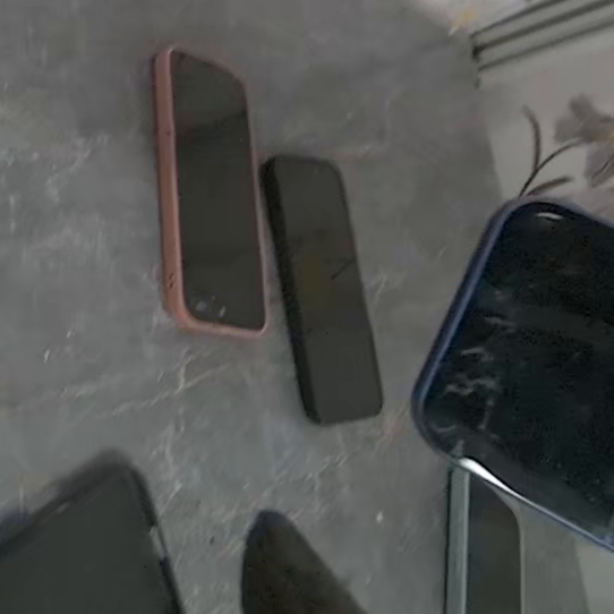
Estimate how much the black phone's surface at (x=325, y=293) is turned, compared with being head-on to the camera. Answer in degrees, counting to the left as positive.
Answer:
-58
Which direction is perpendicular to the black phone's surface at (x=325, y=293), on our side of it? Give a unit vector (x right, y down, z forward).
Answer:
x=0.83, y=-0.13, z=-0.54
